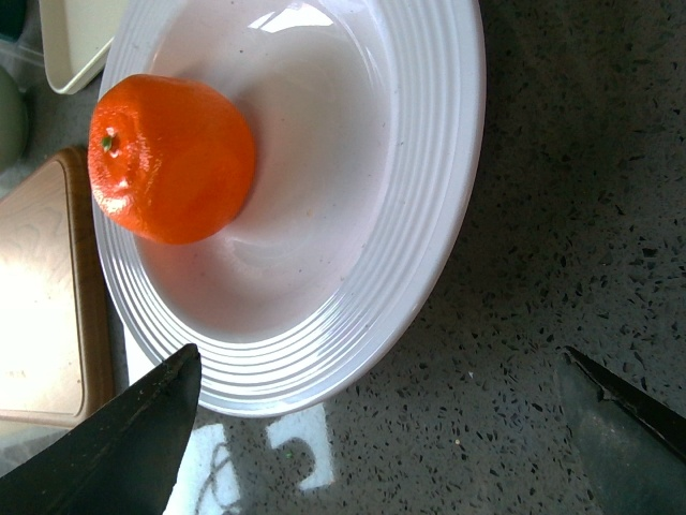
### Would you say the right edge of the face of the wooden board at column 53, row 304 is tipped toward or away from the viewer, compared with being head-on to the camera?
toward the viewer

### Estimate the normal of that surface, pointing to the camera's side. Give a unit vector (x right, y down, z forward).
[-0.59, -0.02, -0.81]

